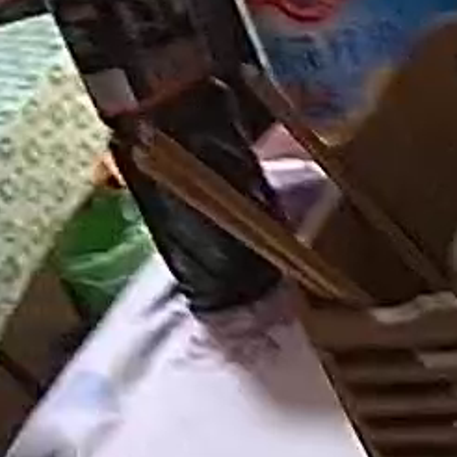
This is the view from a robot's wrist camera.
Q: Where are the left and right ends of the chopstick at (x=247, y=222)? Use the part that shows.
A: (x=132, y=133) and (x=364, y=309)
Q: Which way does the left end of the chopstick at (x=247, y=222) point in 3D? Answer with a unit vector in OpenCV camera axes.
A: x=-0.77, y=-0.57, z=-0.28
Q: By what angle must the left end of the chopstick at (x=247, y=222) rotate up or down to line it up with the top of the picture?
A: turn it 37° down
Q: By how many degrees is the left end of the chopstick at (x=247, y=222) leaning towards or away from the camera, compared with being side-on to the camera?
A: 17° towards the camera
